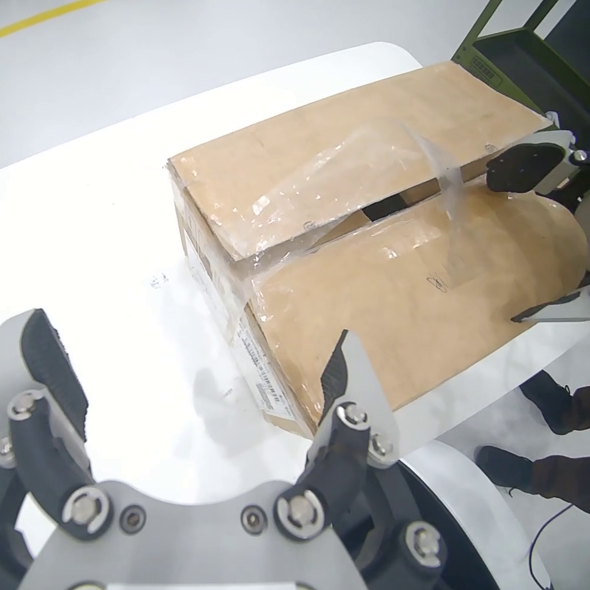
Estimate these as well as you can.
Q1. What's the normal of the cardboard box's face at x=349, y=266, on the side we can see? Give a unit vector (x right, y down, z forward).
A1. x=0.29, y=-0.33, z=-0.90

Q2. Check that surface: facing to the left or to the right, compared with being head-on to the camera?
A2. right

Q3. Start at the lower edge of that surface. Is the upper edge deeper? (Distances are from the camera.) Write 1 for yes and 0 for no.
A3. 1

